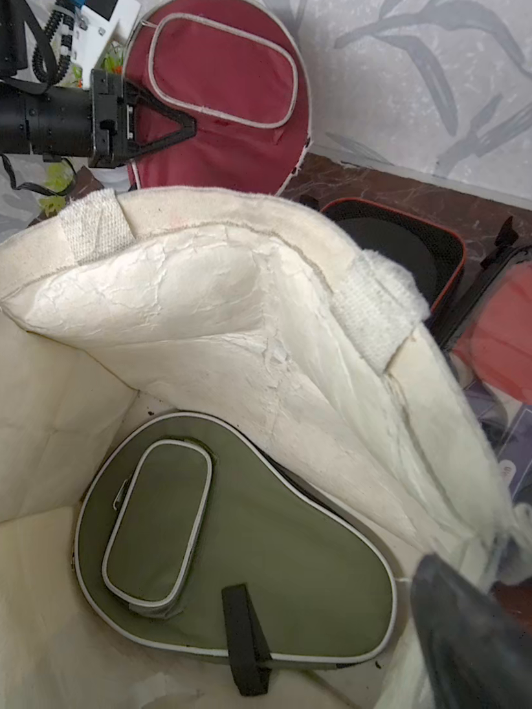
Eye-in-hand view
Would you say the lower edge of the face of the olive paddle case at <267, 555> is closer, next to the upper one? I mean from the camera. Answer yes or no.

yes

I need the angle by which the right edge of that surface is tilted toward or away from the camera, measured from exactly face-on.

4 degrees toward

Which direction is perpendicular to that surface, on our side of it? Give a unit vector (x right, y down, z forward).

x=-0.08, y=-0.50, z=-0.86

